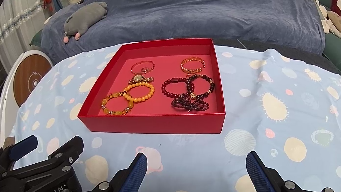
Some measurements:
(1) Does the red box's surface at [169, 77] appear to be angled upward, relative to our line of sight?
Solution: yes
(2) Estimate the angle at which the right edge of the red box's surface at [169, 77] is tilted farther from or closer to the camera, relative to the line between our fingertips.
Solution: 1 degree closer
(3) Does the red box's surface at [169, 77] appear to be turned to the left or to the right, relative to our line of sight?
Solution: left
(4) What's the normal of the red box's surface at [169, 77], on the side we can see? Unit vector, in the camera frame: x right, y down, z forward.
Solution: x=-0.14, y=-0.70, z=-0.71
